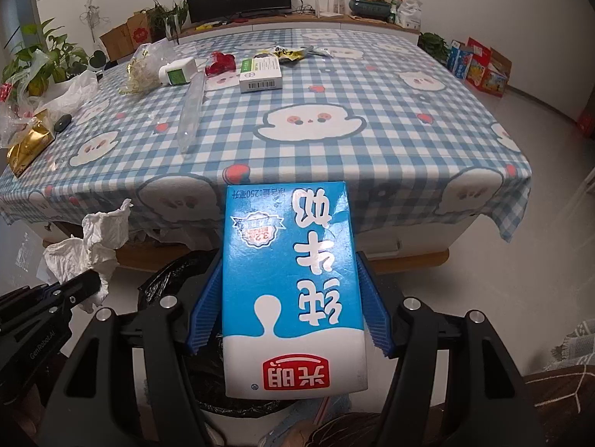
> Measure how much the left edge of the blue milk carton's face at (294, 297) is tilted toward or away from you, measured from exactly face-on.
1 degree toward
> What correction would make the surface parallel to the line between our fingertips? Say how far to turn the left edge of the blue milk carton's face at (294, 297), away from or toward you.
0 degrees
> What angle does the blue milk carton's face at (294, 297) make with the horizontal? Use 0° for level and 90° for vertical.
9 degrees
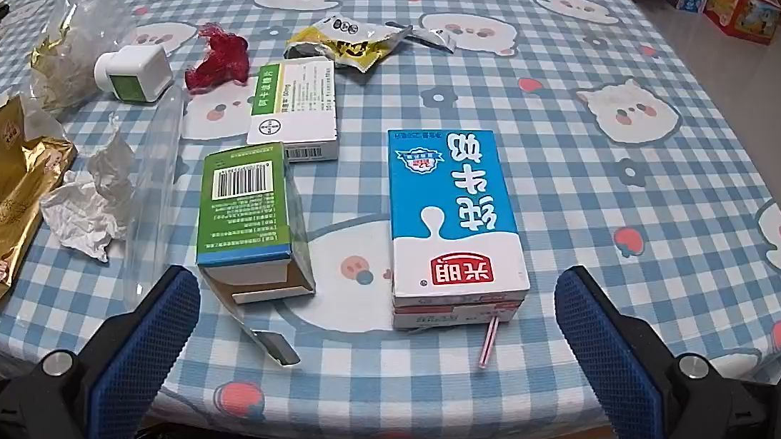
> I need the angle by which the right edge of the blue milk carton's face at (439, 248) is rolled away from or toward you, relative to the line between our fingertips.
0 degrees
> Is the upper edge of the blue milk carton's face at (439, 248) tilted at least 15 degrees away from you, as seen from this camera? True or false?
true
